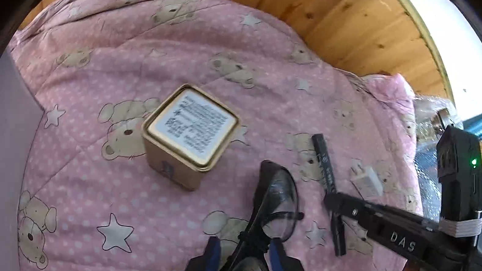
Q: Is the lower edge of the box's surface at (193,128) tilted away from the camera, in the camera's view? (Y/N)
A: N
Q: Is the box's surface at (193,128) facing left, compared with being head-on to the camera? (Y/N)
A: N
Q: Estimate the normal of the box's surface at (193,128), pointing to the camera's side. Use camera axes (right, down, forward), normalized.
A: [0.38, -0.42, -0.82]
